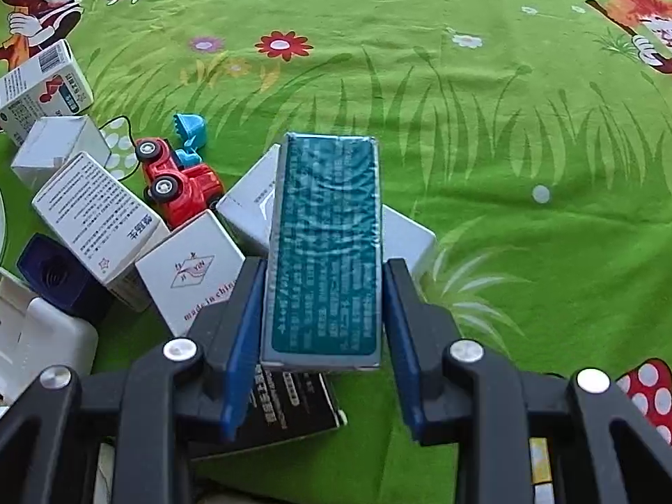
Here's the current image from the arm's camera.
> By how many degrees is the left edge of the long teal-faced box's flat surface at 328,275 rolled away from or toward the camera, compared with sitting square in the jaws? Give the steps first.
Normal (right, down, forward): [0.05, -0.28, -0.96]
Line between the fingertips: [1.00, 0.00, 0.03]
Result: toward by 2°
